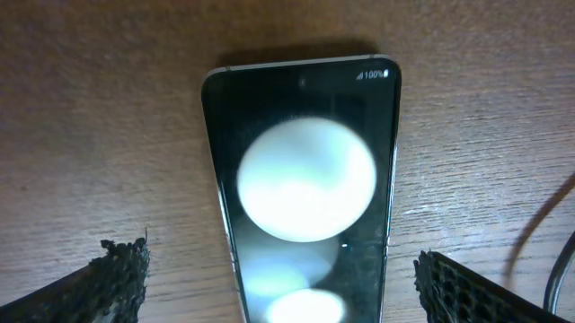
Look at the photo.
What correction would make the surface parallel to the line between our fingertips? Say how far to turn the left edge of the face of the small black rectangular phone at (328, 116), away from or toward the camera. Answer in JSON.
{"turn": "away", "degrees": 3}
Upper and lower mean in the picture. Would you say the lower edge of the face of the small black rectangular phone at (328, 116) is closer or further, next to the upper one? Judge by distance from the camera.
Further.
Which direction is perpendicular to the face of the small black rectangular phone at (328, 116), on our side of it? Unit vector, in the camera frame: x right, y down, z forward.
(0.05, 0.41, -0.91)
